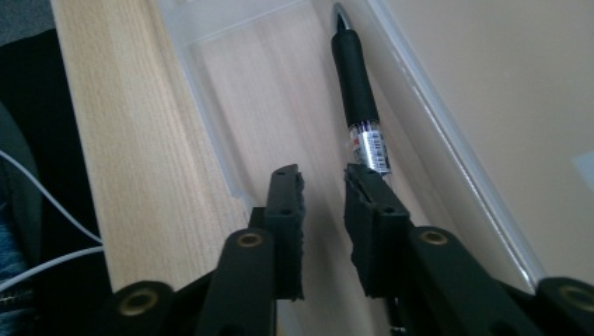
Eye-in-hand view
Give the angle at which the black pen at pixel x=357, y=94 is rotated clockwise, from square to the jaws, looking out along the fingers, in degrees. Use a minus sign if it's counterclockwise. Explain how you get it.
Ends: upper x=336, y=3; lower x=375, y=177
Axis, lower to upper (right, down, forward): (-0.16, -0.97, 0.19)
Fingers: (-0.01, -0.29, 0.96)
Result: -11
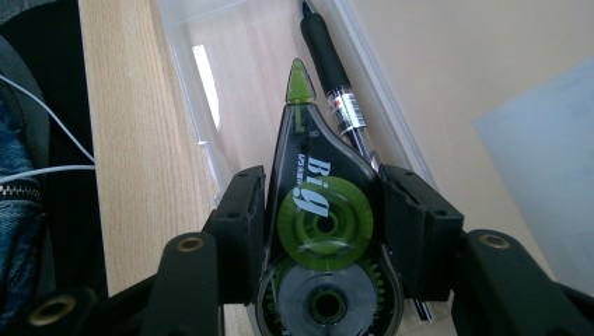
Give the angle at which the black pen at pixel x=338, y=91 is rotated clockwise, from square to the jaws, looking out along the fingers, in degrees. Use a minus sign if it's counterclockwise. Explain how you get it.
Ends: upper x=302, y=2; lower x=371, y=172
Axis, lower to upper (right, down, forward): (-0.33, -0.92, 0.21)
Fingers: (-0.01, -0.29, 0.96)
Result: -22
